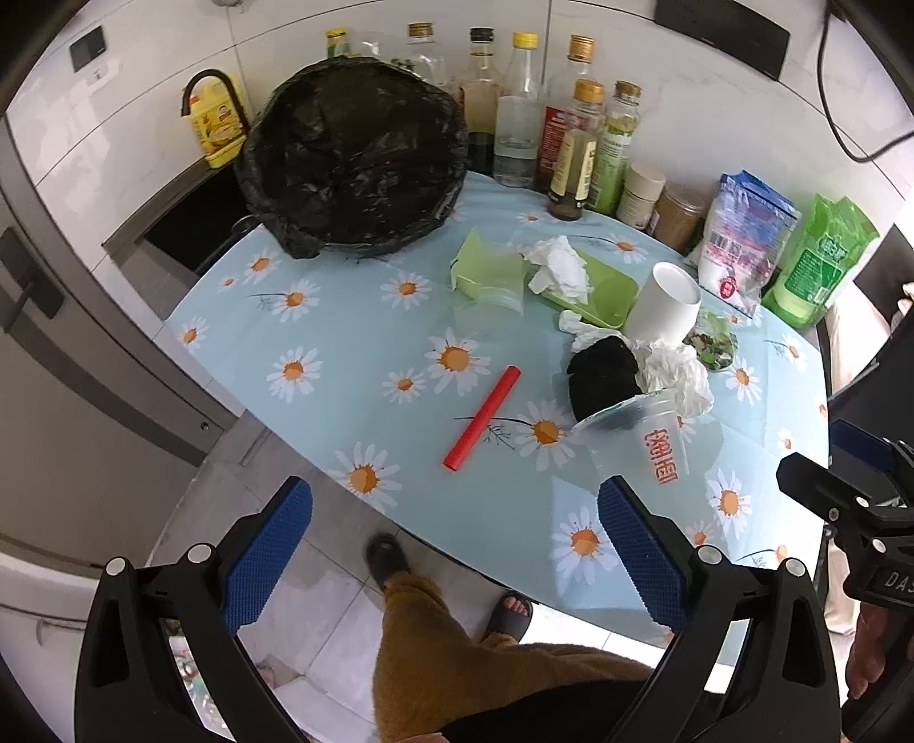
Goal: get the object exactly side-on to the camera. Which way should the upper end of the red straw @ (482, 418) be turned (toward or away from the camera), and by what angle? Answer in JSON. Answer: {"turn": "toward", "degrees": 21}
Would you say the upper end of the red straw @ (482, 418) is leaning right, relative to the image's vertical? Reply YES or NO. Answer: YES
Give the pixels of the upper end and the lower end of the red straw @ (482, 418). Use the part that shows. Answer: (516, 367) and (448, 468)
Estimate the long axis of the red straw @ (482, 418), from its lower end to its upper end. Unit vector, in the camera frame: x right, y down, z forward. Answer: (0.55, -0.73, 0.41)
